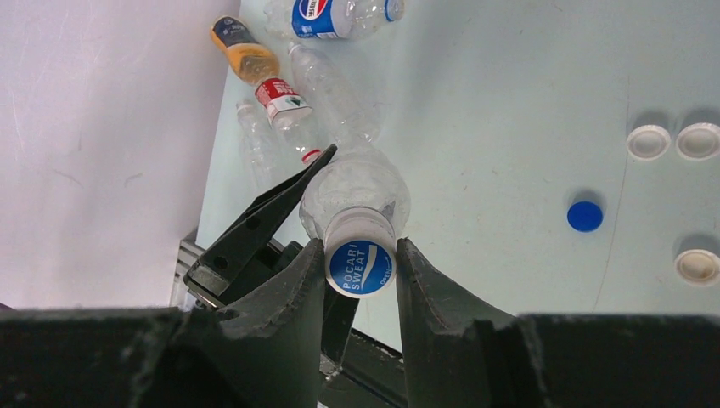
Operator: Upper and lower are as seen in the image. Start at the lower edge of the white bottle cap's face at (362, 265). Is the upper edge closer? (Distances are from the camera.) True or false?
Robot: true
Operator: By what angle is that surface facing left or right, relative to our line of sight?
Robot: 1 degree right
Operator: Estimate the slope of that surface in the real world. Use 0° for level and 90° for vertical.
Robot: 40 degrees
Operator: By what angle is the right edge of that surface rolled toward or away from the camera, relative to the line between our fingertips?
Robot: 1 degree away
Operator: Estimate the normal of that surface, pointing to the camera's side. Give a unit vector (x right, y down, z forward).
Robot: (0.00, 0.29, -0.96)
